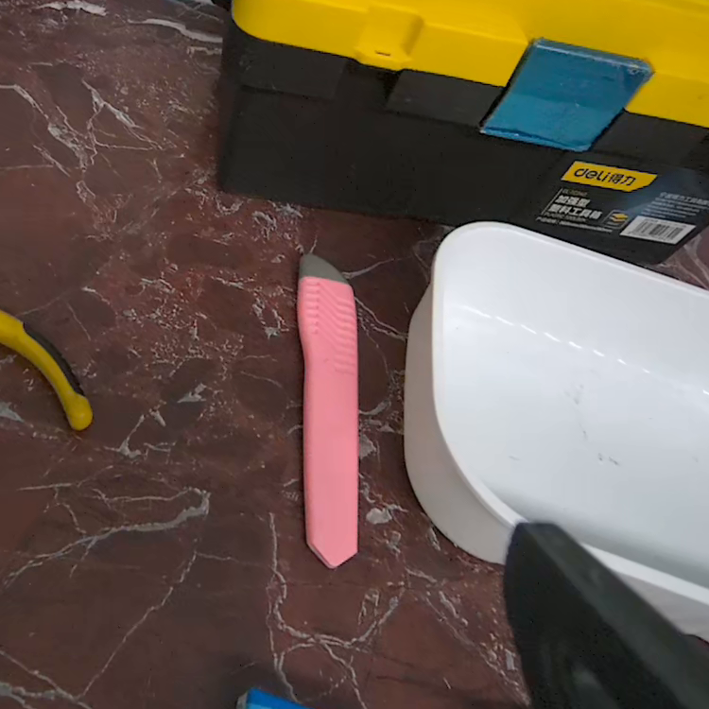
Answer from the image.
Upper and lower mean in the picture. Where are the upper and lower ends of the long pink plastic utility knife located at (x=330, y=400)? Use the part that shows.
(x=329, y=253) and (x=331, y=566)
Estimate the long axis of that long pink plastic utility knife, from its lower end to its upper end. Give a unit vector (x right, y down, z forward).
(-0.01, -0.89, 0.45)
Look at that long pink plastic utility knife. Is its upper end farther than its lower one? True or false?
true
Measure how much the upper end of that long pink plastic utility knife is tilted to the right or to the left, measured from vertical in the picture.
0°
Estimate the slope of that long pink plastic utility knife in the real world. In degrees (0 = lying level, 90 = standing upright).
4°
